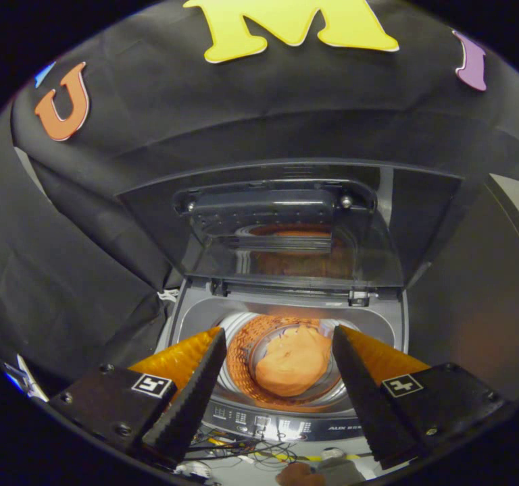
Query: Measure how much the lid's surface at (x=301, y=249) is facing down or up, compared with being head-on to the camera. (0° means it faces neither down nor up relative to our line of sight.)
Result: Down by 50 degrees
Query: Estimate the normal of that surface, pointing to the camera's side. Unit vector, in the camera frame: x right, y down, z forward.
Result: [-0.20, 0.74, -0.64]
